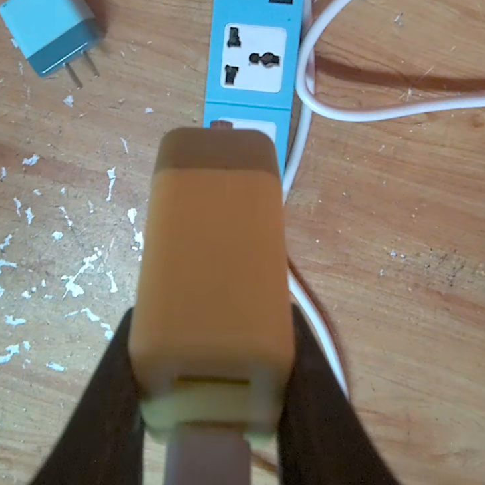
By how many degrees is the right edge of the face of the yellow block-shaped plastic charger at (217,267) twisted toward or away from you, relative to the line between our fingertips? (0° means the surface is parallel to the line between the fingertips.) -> toward me by 2 deg
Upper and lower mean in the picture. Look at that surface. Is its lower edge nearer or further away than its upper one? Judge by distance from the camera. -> nearer
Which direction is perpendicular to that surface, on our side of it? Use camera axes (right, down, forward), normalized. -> [0.02, -0.39, -0.92]
